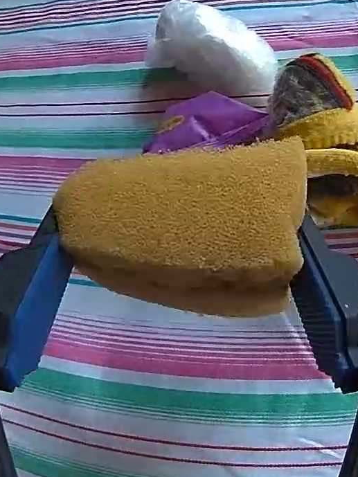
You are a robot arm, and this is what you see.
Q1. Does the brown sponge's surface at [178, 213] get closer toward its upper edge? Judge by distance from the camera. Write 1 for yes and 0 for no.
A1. 0

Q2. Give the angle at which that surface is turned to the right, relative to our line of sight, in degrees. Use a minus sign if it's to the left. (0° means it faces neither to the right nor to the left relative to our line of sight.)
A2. -13

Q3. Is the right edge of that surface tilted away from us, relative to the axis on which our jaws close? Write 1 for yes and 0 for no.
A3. 0

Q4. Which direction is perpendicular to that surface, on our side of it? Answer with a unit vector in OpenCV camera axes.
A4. x=-0.20, y=-0.36, z=-0.91

